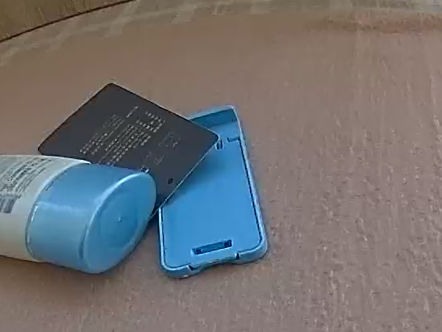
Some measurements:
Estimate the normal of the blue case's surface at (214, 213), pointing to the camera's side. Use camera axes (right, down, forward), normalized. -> x=-0.22, y=-0.71, z=-0.67
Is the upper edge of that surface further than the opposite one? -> yes
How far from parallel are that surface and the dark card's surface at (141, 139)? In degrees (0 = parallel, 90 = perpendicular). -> 15°
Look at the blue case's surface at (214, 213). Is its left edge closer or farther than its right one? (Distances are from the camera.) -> farther
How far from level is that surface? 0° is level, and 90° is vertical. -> 1°
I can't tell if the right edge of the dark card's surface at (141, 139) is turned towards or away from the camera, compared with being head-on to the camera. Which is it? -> towards
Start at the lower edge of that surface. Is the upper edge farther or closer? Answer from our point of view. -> farther
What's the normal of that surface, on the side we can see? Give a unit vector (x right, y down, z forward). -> x=-0.44, y=-0.56, z=-0.70
